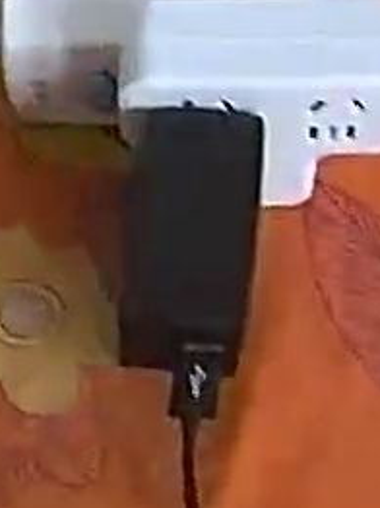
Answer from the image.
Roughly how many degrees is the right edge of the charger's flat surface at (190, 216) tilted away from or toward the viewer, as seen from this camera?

away by 1°

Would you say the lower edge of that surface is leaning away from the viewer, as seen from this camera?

no

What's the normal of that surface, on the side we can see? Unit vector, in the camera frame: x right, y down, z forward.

(0.02, -0.42, -0.91)

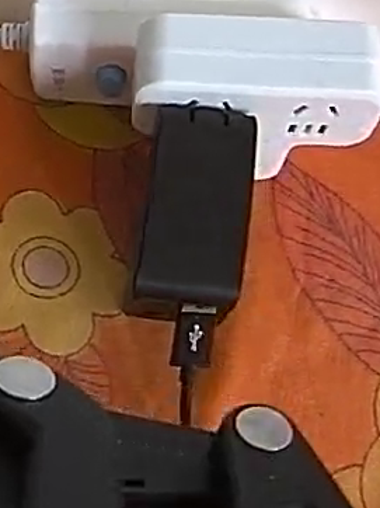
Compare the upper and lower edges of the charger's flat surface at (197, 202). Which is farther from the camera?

upper

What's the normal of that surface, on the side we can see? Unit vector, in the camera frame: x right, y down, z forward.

(0.13, -0.30, -0.94)

